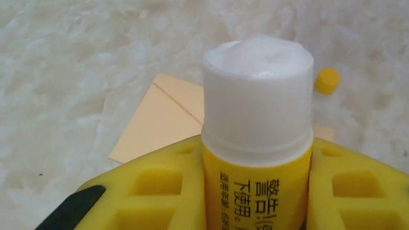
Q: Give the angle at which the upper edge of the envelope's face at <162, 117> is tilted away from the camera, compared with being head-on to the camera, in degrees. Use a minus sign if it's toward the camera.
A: 24
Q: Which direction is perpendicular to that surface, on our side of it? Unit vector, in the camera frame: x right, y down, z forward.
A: [-0.07, -0.40, -0.91]
